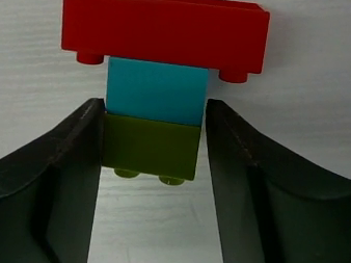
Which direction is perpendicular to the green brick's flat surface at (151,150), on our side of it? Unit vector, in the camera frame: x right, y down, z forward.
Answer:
x=-0.04, y=0.39, z=-0.92
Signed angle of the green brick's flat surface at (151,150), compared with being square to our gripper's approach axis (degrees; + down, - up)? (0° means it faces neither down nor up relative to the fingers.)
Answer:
-37
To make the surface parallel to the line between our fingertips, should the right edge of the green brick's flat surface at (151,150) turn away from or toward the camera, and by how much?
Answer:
turn it 4° away from the camera
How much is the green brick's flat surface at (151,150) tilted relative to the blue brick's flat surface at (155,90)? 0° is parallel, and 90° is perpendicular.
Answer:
1°
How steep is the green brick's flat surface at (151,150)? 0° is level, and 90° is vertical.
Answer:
3°
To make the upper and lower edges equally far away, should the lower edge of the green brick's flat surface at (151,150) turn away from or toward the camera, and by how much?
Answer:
turn it 25° toward the camera
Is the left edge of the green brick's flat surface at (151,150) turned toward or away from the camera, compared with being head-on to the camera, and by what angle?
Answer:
6° away
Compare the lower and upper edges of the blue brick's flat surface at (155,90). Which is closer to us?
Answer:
upper
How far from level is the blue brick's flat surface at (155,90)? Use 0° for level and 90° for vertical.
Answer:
2°
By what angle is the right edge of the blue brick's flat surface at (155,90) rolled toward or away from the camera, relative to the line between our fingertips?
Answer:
5° toward
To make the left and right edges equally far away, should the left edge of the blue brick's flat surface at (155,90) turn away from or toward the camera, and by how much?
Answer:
turn it 6° toward the camera
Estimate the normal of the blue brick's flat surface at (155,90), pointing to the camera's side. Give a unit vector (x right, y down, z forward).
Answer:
x=-0.06, y=0.38, z=-0.92
